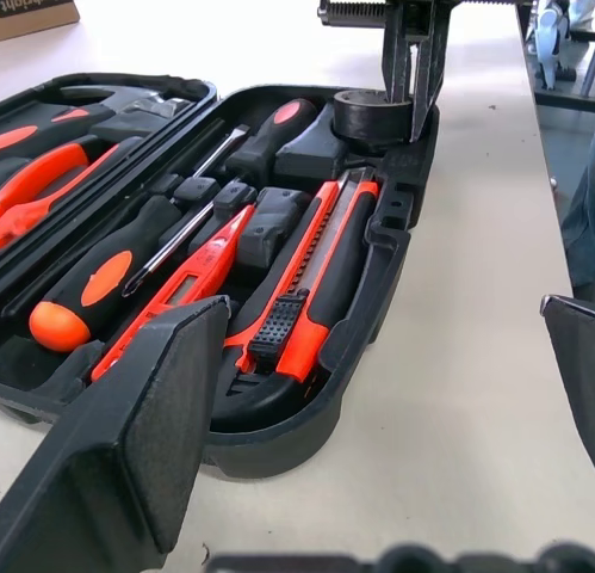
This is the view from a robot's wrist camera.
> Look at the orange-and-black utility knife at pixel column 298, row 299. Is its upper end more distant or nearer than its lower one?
More distant
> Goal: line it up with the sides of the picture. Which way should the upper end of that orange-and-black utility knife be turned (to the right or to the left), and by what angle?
Turn it to the left by 26°
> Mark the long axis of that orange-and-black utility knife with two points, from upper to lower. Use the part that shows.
column 364, row 166 and column 231, row 437
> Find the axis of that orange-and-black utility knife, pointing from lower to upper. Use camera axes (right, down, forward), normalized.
x=0.34, y=-0.67, z=0.67
